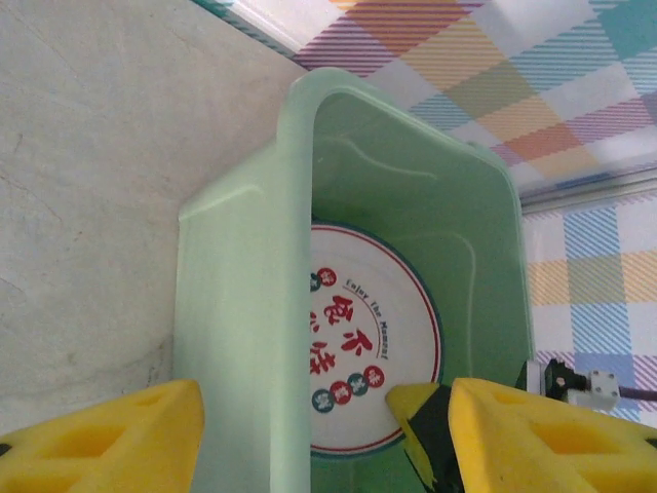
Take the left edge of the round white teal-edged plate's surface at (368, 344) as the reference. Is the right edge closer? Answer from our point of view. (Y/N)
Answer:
N
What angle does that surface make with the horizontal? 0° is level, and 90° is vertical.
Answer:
26 degrees
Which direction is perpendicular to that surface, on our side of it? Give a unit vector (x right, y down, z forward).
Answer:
x=0.29, y=-0.32, z=-0.90
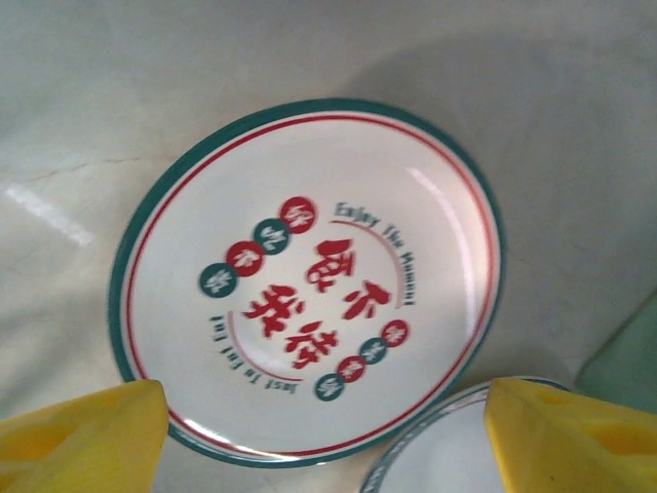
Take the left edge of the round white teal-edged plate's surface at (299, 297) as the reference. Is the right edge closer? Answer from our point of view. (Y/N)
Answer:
N
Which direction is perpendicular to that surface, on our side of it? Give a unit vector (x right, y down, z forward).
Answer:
x=0.30, y=0.34, z=-0.89
